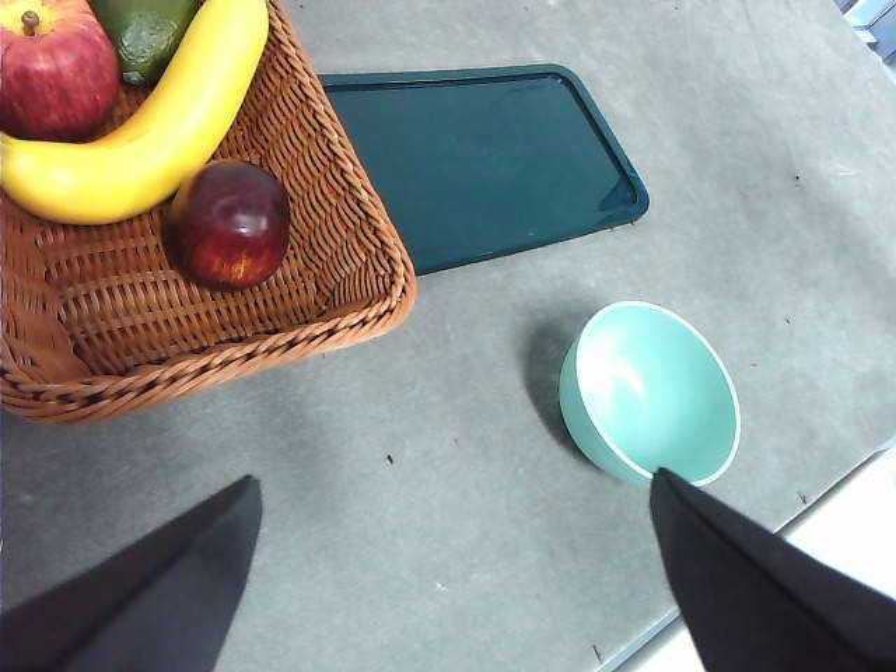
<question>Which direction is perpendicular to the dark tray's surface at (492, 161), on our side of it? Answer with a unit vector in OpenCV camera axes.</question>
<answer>(0.38, -0.43, -0.82)</answer>
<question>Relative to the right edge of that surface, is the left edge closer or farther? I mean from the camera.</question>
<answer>Closer.</answer>
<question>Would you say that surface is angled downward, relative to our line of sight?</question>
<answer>No.</answer>
